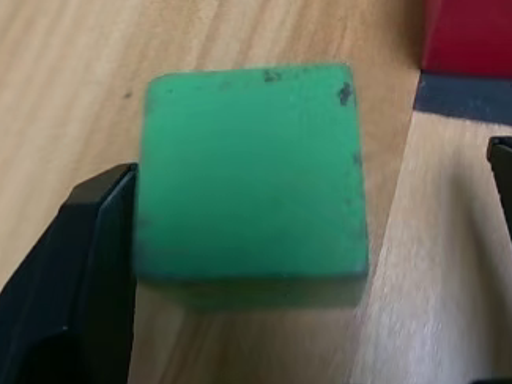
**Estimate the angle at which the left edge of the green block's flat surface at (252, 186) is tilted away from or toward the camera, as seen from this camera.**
away by 5 degrees

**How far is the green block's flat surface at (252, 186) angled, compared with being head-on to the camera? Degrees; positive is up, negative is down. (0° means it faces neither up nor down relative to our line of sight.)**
18

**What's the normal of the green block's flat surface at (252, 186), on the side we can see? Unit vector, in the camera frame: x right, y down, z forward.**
x=-0.09, y=-0.30, z=-0.95

